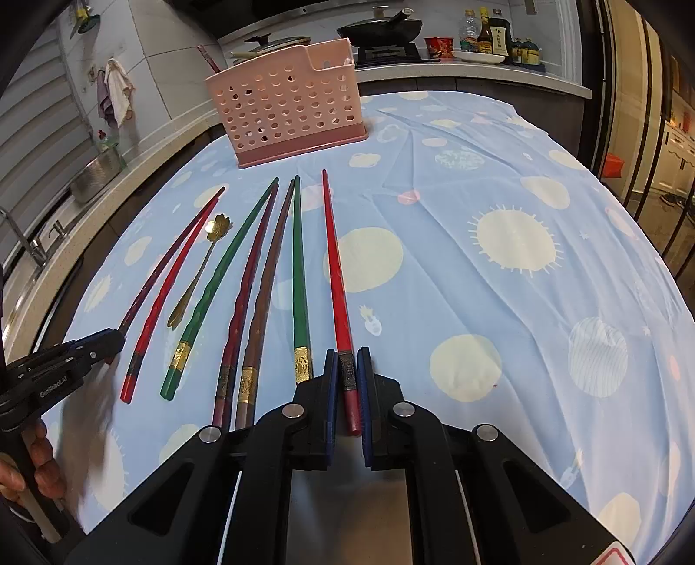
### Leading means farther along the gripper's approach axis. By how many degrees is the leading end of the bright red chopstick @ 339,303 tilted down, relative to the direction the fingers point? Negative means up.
-34

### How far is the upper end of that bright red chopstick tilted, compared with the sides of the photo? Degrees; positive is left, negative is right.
7

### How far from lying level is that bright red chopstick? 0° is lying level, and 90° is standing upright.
2°.

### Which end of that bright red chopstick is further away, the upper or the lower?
The upper end.

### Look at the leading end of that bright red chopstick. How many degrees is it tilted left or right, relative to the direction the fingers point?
8° left.

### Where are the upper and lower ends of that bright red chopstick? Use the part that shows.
323,169 and 356,436

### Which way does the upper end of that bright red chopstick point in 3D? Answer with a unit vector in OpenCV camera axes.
(-0.11, -0.72, 0.69)

